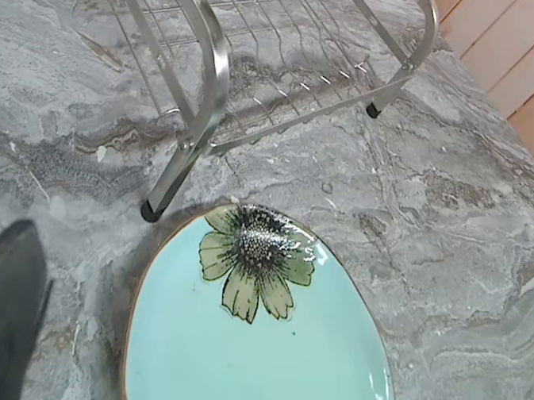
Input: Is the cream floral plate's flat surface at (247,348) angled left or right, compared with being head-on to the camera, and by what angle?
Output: Right by 30 degrees
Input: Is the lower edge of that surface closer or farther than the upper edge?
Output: Closer
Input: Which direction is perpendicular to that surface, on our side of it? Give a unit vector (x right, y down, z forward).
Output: (0.51, -0.38, -0.77)
